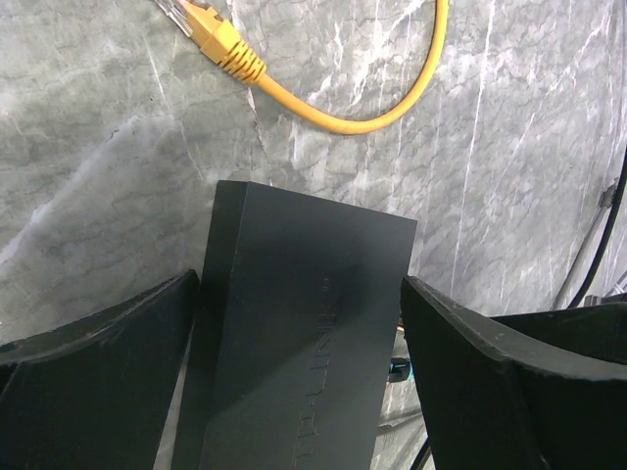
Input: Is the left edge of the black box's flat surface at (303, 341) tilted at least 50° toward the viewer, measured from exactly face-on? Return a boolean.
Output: false
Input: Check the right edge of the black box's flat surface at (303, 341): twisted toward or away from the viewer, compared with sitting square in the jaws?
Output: away
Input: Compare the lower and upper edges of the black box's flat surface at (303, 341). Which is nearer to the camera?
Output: upper
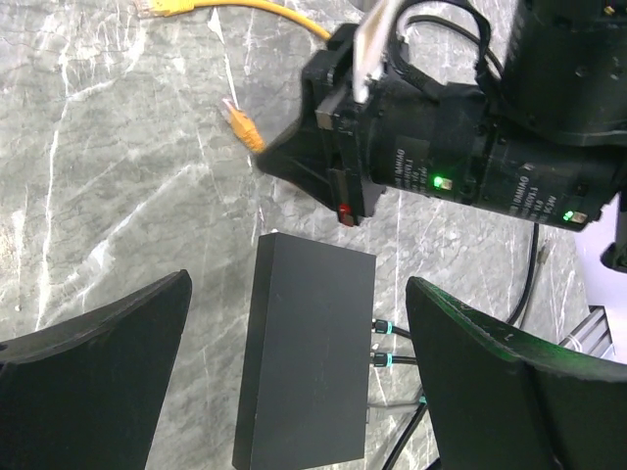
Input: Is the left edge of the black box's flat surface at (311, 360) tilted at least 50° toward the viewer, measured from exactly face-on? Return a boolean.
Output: false
